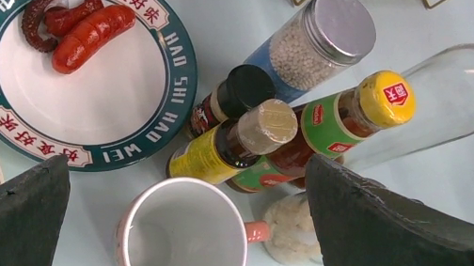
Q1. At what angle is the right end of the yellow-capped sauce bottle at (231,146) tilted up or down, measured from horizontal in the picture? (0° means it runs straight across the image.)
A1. 28° up

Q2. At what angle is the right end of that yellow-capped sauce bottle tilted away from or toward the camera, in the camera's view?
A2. 55° toward the camera

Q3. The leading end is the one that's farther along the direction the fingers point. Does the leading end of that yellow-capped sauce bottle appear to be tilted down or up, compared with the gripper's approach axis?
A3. down

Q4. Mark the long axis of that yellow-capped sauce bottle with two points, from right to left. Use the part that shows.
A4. (294,112) and (170,179)

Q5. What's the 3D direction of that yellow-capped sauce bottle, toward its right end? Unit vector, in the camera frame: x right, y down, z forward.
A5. [0.55, -0.32, -0.77]

